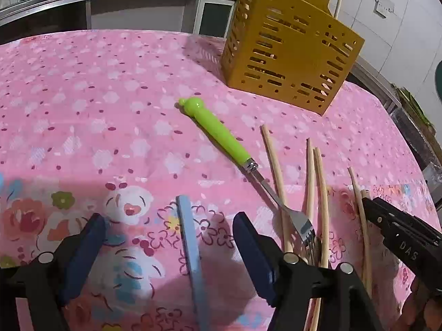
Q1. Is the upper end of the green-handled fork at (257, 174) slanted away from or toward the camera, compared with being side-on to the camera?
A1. away from the camera

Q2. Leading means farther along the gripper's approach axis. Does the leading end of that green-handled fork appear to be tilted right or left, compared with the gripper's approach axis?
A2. left

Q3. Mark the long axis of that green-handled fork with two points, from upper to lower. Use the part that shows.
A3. (181, 97) and (323, 257)

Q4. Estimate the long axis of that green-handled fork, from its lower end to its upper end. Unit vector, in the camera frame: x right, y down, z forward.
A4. x=-0.63, y=-0.71, z=0.30

